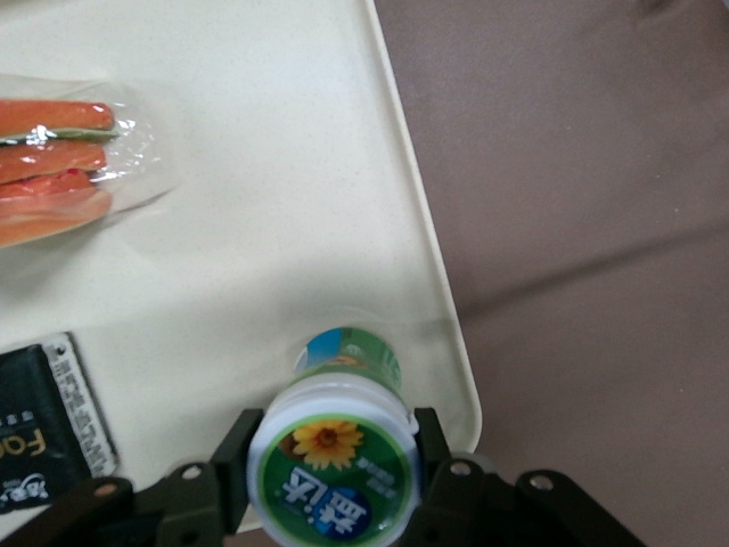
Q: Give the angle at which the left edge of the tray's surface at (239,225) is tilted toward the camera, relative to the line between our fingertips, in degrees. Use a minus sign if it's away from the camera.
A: 0
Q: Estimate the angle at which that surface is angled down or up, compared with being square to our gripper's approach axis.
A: 1° down
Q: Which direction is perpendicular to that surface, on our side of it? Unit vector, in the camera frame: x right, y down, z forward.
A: (-0.02, 0.15, -0.99)
